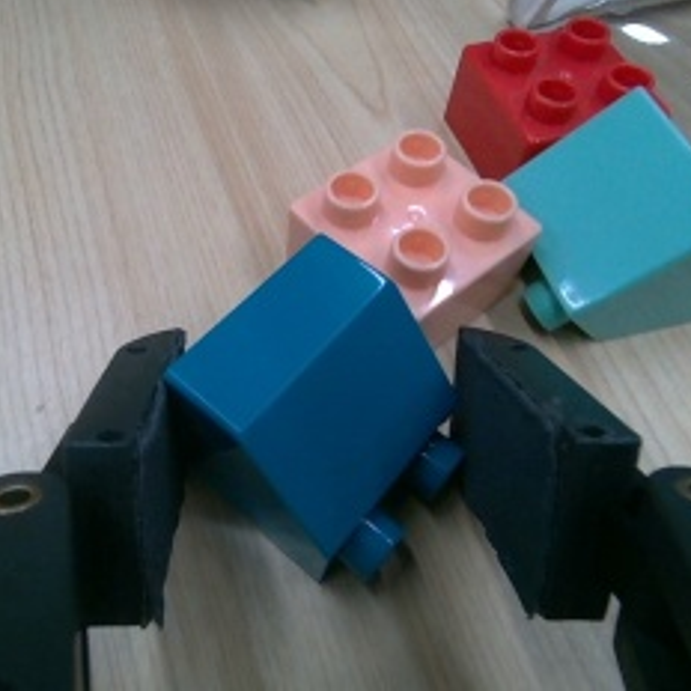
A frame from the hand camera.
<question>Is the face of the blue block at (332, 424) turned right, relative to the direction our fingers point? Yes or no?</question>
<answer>Yes.</answer>
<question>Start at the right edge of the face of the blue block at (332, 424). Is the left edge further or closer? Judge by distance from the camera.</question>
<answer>Closer.</answer>
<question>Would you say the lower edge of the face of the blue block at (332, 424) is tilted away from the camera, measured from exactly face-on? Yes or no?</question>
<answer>Yes.</answer>
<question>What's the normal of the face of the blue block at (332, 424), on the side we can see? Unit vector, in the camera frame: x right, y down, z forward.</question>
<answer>(0.60, 0.10, -0.79)</answer>
